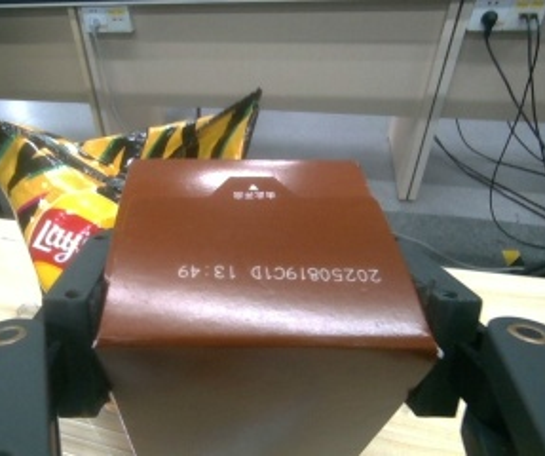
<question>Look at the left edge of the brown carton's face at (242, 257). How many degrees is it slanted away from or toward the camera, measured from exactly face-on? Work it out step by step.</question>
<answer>Normal (right, down, forward): x=0.12, y=-0.71, z=-0.69
Result: toward by 5°</answer>
